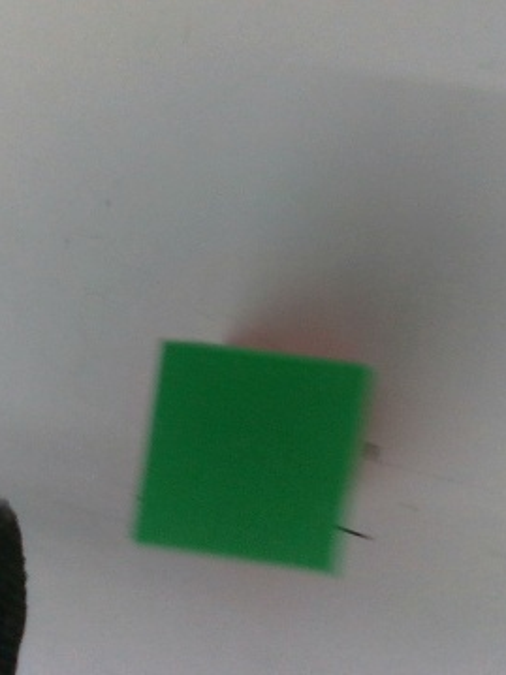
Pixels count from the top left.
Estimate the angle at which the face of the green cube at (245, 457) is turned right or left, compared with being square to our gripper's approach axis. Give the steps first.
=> Normal (right, down, forward): [-0.02, 0.01, -1.00]
Fingers: [-0.01, -0.35, 0.94]
Result: 2° left
